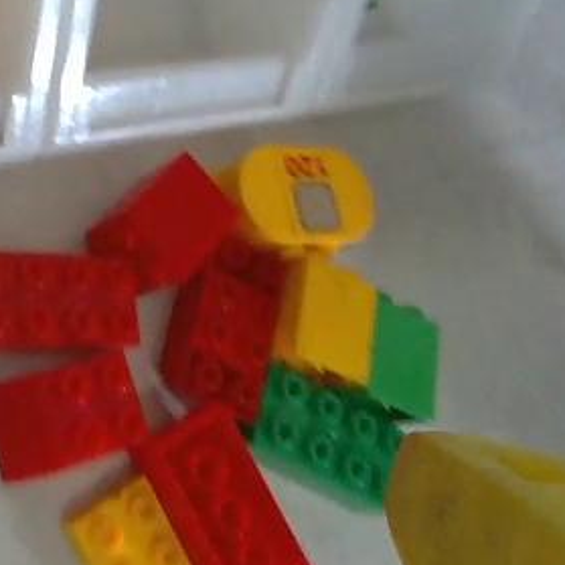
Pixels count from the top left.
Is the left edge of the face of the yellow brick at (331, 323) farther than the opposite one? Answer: no
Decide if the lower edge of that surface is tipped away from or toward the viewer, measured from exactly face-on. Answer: toward
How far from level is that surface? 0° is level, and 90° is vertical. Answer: 1 deg
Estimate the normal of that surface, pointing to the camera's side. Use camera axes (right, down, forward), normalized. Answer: [0.62, -0.24, -0.75]
